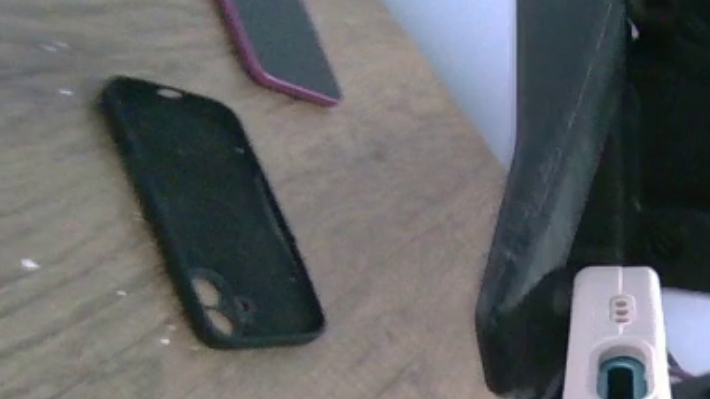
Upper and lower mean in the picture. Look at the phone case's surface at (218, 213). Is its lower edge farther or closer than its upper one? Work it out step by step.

Normal (right, down, forward): (0.62, -0.52, -0.59)
Result: Closer

